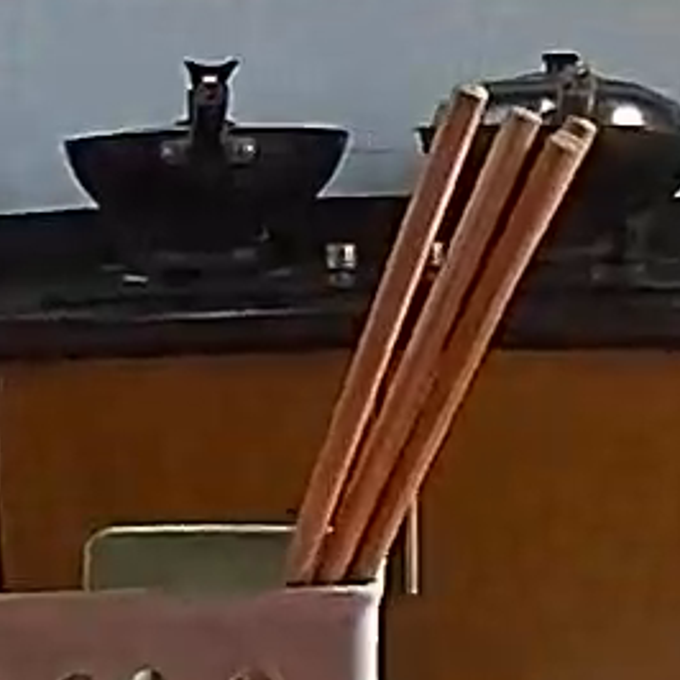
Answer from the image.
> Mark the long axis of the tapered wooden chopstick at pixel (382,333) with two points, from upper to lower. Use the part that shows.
(474,84) and (294,583)
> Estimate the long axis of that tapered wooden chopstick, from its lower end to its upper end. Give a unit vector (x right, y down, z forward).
x=0.28, y=-0.84, z=-0.46
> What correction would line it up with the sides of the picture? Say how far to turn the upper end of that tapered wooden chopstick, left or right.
turn it 20 degrees left
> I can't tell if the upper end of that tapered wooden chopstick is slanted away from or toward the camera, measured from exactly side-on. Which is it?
toward the camera
